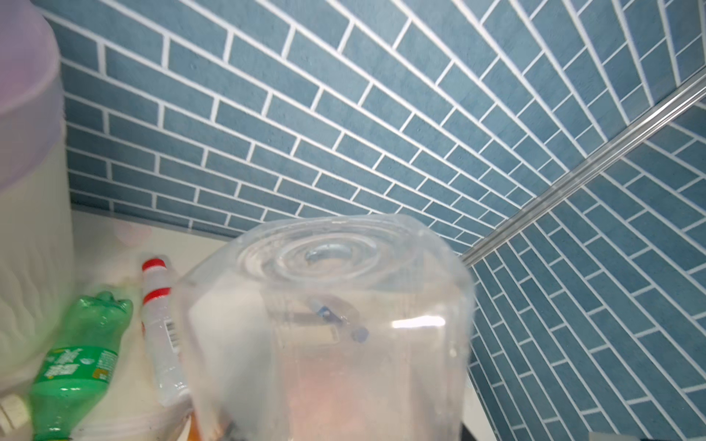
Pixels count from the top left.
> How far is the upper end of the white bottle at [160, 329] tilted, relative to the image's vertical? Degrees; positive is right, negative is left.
-9
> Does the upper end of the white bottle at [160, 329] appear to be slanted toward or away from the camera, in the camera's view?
Away
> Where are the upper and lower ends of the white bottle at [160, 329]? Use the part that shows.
[149, 259] and [171, 405]
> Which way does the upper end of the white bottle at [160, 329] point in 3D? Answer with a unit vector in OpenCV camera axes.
[-0.53, -0.66, 0.53]
